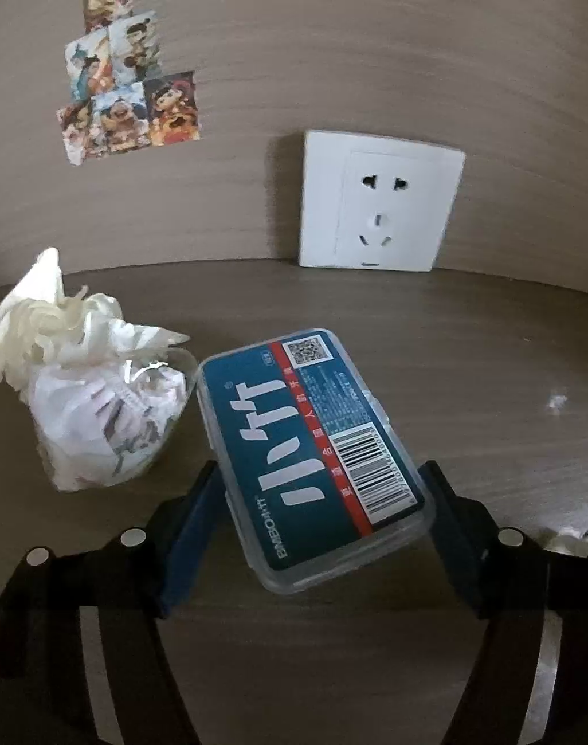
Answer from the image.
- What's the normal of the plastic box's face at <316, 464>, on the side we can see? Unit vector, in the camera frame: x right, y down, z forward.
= x=-0.03, y=-0.60, z=-0.80
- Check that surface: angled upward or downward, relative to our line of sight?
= Up.
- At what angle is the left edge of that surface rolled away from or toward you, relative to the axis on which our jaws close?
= 1° toward.
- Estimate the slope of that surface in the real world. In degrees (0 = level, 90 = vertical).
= 3°.
